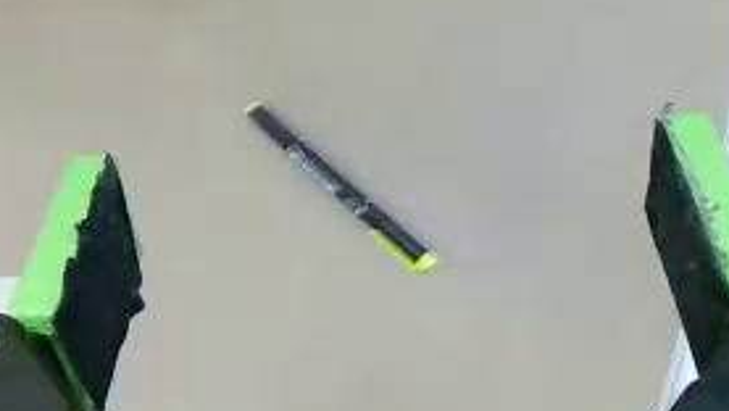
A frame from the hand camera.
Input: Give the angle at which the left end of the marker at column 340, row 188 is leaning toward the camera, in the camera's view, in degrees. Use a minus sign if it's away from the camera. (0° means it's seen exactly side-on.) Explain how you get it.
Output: Ends: left column 250, row 107; right column 431, row 268
Axis, right to left (right, down, forward): [-0.74, -0.66, 0.15]
Result: -10
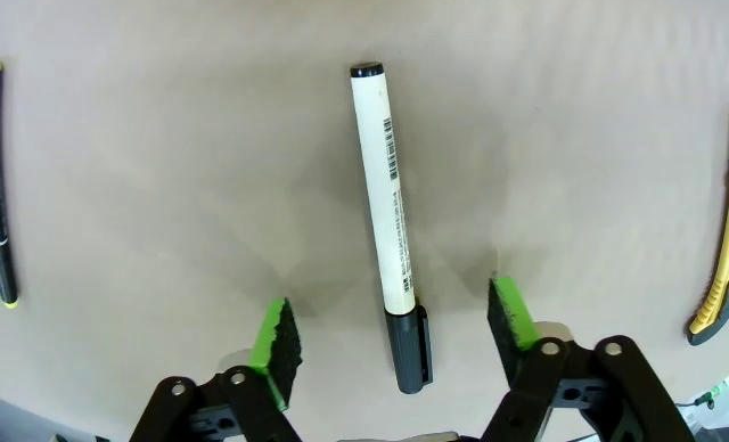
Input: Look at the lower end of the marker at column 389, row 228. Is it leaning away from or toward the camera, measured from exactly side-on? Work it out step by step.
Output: Ends: lower column 414, row 393; upper column 363, row 63
Axis, upper to lower (right, down, forward): [0.16, 0.89, 0.44]
Result: away from the camera
